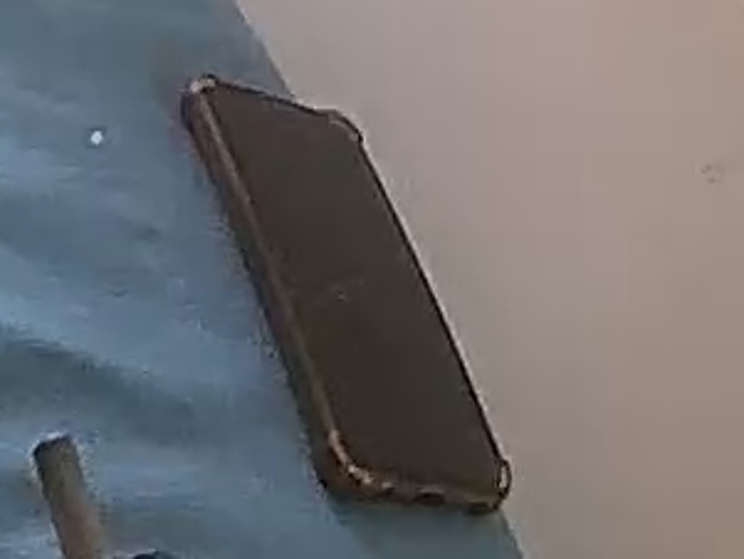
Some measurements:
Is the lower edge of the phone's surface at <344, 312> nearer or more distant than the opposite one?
nearer
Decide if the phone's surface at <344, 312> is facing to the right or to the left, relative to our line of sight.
right
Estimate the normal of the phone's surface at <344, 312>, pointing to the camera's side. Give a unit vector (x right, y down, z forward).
(0.57, -0.66, -0.49)
